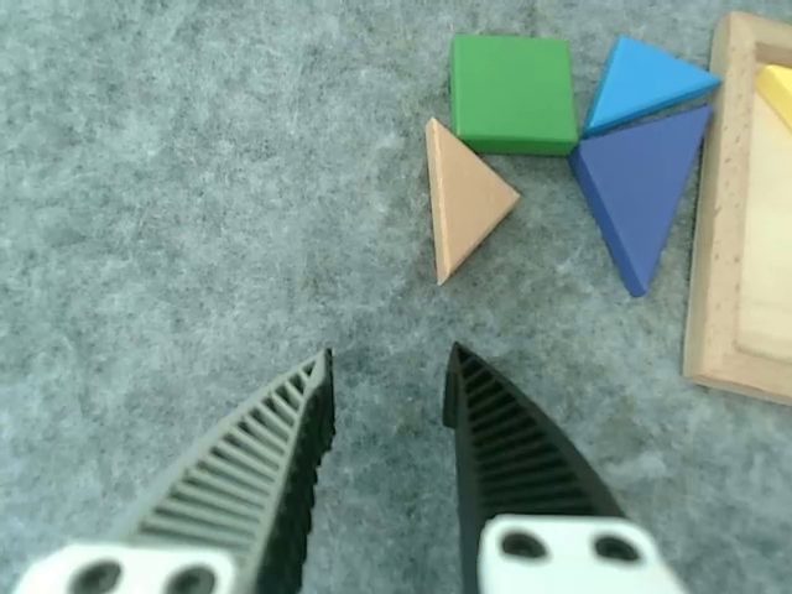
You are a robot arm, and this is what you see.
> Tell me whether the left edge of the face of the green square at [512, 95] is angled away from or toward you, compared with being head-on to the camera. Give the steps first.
Normal (right, down, forward): (0.07, -0.24, -0.97)
Result: Toward
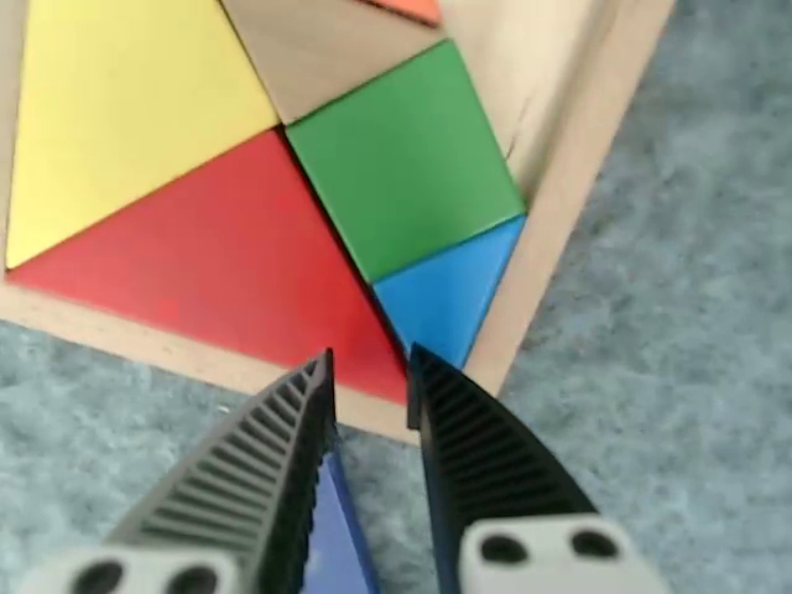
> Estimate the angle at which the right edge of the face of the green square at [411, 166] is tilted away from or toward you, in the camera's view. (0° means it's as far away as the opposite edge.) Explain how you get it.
Normal (right, down, forward): (-0.04, 0.31, -0.95)
Result: 1 degree toward
